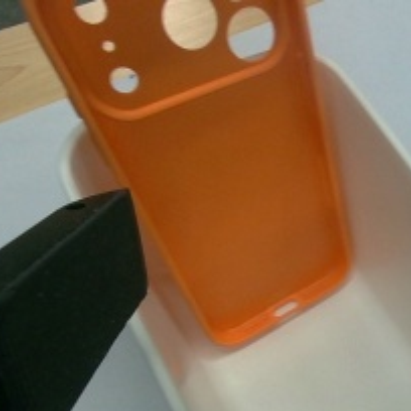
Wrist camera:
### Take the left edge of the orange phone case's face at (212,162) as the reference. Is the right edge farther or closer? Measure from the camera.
farther

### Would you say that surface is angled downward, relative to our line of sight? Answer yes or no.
yes

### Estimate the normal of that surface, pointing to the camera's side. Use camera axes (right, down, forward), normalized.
x=0.27, y=0.42, z=-0.86

